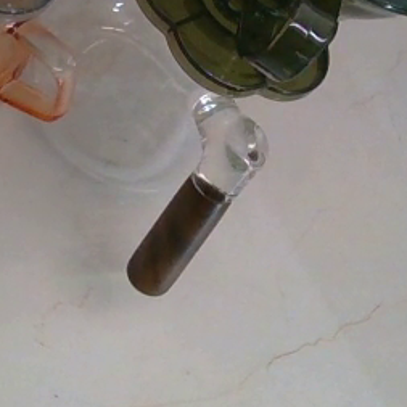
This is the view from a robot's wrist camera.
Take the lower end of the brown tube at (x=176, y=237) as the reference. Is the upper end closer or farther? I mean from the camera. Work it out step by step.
Ends: upper (x=213, y=185); lower (x=139, y=290)
Axis, lower to upper (right, down, forward): (0.50, -0.70, -0.52)
Result: closer
